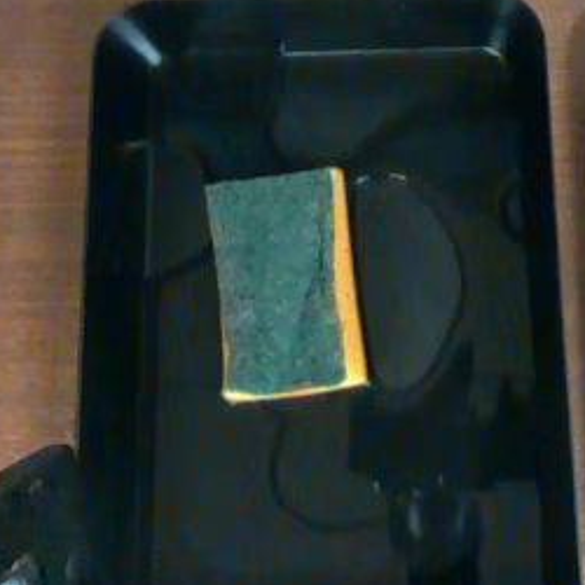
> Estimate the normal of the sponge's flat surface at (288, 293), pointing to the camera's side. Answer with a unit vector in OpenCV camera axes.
(-0.21, -0.07, -0.97)
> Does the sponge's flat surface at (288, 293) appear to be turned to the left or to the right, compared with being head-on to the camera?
Left.
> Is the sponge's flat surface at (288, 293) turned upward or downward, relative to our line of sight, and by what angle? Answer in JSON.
{"direction": "up", "degrees": 4}
